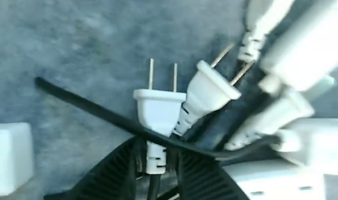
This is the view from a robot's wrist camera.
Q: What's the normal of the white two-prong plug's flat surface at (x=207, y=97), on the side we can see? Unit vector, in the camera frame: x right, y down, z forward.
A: (-0.37, 0.24, -0.90)
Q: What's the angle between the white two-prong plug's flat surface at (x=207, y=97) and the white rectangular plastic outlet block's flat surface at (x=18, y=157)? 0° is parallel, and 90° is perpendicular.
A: 85 degrees.
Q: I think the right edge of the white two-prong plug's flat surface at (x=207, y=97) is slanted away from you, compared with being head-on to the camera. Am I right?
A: No.
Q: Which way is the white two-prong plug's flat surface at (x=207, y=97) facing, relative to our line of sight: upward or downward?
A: Down.
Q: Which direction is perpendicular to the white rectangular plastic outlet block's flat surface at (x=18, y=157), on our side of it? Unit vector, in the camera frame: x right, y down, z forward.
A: (0.90, 0.08, -0.44)
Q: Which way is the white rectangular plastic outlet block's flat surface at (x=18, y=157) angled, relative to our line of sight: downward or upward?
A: Down.
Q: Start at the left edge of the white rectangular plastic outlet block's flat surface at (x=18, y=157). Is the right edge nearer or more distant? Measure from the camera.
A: More distant.
